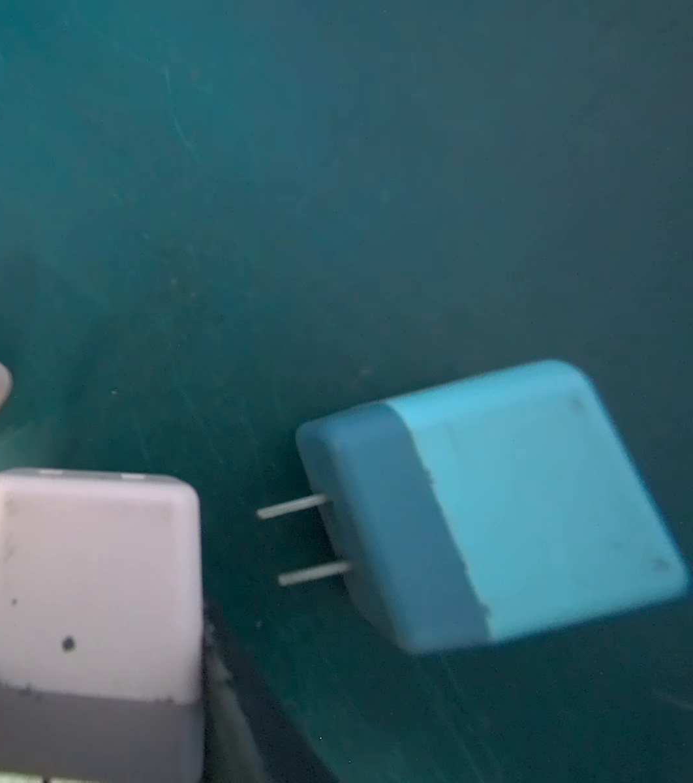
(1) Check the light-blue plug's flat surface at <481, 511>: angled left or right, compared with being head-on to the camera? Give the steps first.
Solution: Normal (right, down, forward): (0.33, -0.15, -0.93)
Result: right
